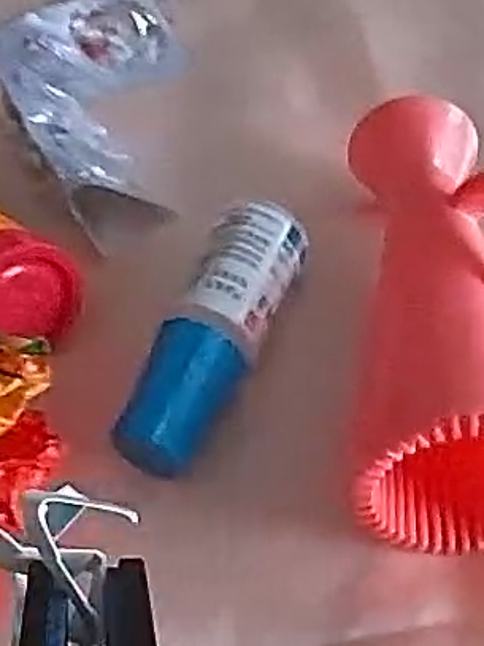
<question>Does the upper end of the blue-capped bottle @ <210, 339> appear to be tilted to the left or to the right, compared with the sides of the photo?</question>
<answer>to the right</answer>
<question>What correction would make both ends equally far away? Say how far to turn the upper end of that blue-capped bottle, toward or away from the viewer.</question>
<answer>turn it toward the viewer by 25°</answer>
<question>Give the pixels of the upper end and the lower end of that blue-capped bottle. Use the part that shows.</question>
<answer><277, 204> and <143, 472></answer>
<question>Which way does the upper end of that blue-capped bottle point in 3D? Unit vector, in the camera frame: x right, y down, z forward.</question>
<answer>(0.40, -0.81, 0.43)</answer>
